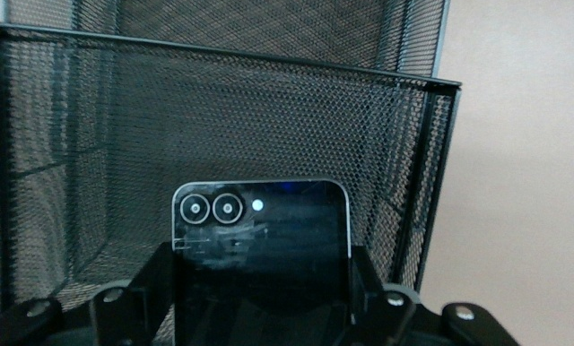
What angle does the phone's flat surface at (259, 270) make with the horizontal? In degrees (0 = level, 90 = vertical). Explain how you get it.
Normal (right, down, forward): (0.02, 0.09, -1.00)
Up: (0.06, 0.27, -0.96)
Result: 11°

